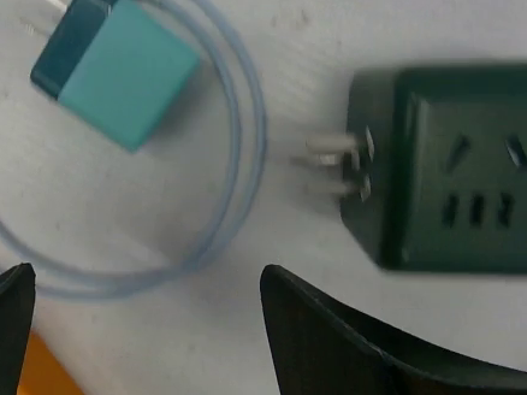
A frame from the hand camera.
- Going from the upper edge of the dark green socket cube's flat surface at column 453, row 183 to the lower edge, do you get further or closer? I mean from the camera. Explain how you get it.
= Normal (right, down, forward): [0.05, 0.24, -0.97]
Result: further
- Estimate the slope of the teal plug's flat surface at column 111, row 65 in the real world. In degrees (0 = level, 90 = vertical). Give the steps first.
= Normal (right, down, forward): [0.14, 0.27, -0.95]
Up: [0.07, 0.24, -0.97]
Result: 4°
